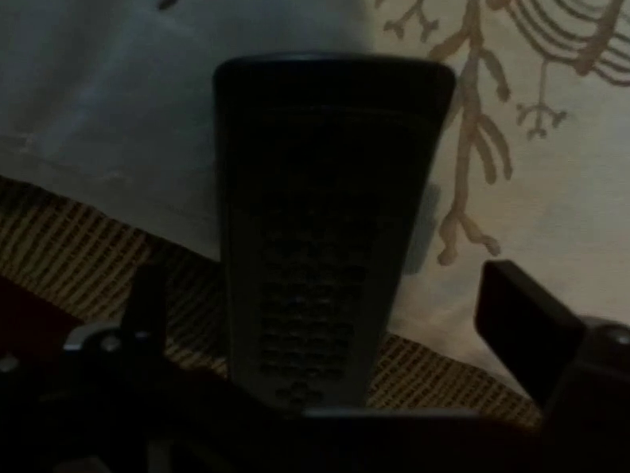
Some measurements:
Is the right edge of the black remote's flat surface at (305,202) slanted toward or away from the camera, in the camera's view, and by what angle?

0 degrees

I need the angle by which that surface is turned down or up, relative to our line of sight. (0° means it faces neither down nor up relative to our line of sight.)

down by 37 degrees

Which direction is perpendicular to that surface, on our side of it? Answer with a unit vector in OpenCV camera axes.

[0.02, 0.64, -0.77]

